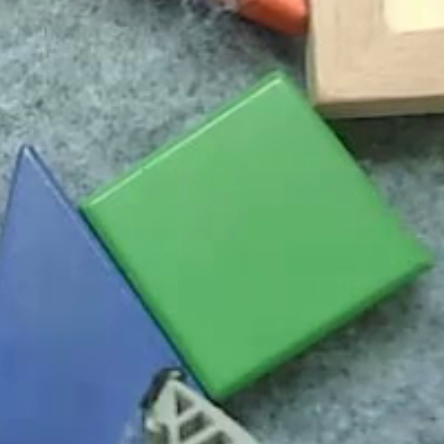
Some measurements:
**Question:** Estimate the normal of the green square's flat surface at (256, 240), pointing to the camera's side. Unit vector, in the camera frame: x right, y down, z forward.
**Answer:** x=0.07, y=-0.21, z=-0.97

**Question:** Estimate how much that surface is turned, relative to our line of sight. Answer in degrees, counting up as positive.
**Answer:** 11

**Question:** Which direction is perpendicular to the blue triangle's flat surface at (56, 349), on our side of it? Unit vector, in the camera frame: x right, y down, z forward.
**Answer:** x=0.02, y=-0.20, z=-0.98

